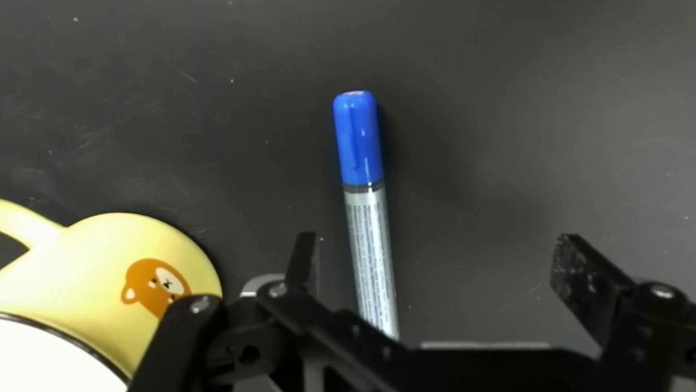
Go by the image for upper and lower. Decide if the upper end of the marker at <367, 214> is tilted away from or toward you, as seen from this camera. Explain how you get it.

Ends: upper <355, 91>; lower <379, 340>
Axis, lower to upper (right, down, forward): [-0.10, -0.93, -0.36]
Result: toward

